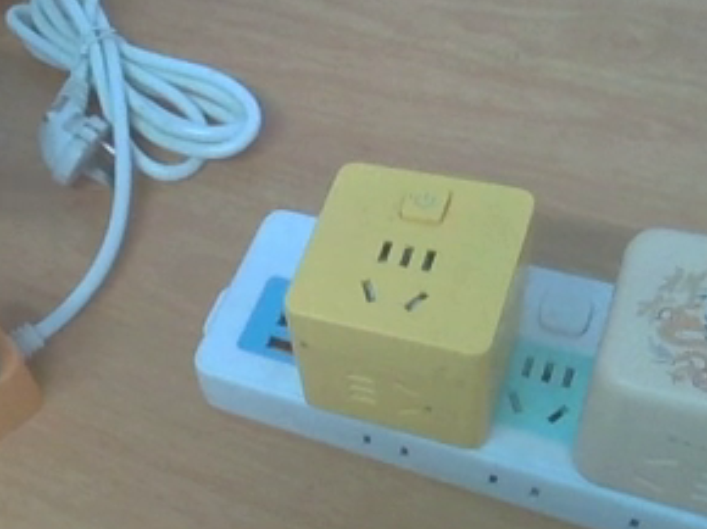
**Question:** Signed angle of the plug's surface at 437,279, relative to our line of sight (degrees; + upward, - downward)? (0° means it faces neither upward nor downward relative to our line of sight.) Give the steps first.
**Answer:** Normal (right, down, forward): [-0.07, -0.58, -0.81]
Result: 35

